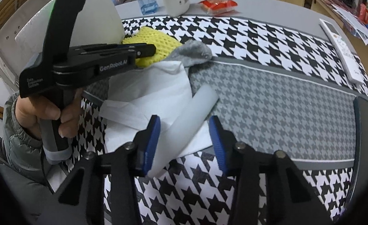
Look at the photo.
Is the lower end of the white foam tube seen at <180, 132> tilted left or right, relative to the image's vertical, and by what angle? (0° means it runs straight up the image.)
36 deg left

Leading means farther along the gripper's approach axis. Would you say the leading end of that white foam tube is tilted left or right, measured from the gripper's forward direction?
right

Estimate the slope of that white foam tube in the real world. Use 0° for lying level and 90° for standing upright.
0 deg

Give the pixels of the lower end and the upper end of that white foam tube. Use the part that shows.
<148, 175> and <211, 87>

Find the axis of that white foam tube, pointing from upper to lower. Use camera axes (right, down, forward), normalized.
x=-0.56, y=0.79, z=-0.24

